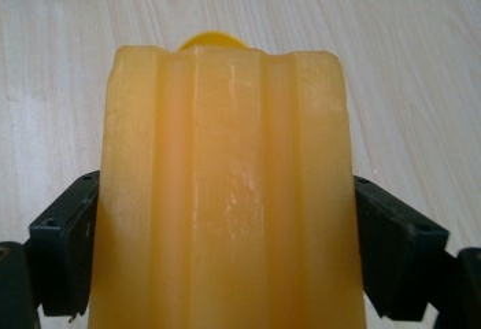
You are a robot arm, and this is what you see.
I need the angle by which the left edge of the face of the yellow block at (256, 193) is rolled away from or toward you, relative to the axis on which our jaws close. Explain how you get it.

Normal (right, down, forward): [0.24, -0.17, -0.96]
Line between the fingertips: [0.98, 0.01, 0.17]
Result: Toward by 4°.

